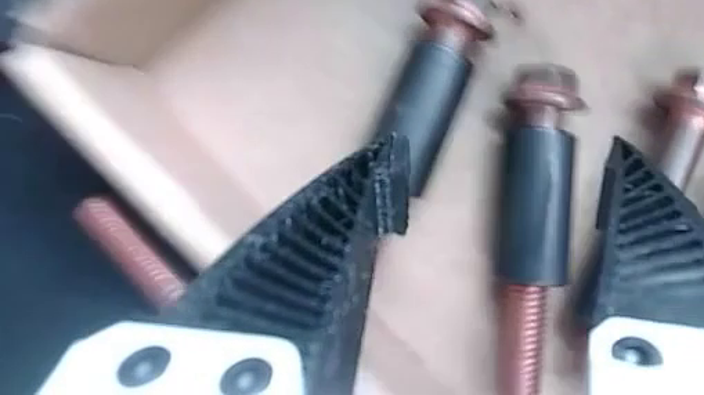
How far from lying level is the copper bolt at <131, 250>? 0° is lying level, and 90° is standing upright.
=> 10 degrees
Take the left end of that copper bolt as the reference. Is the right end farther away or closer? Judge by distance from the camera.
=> Closer
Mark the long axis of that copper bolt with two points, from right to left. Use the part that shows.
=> <179, 297> and <81, 202>
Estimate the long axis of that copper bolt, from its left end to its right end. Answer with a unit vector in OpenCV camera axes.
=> x=0.75, y=0.62, z=-0.21
